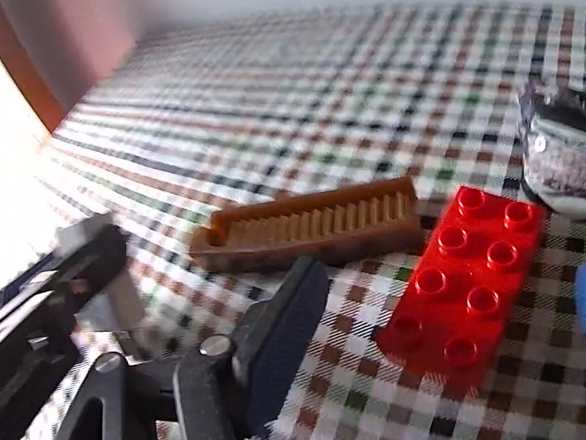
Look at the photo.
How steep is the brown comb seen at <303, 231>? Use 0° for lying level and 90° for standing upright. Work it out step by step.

Ends: right <420, 208>; left <188, 251>
Axis, left to right (right, down, forward): (0.90, -0.18, -0.40)
Up: (-0.42, -0.56, -0.71)
Result: 1°

